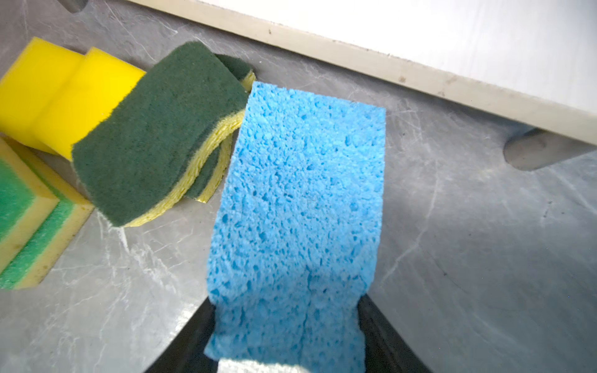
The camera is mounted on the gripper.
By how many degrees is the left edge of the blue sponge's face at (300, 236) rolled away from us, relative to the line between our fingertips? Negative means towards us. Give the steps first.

Normal (right, down, forward): x=0.10, y=-0.31, z=-0.94
Line between the fingertips: x=1.00, y=0.00, z=0.04
Result: -4

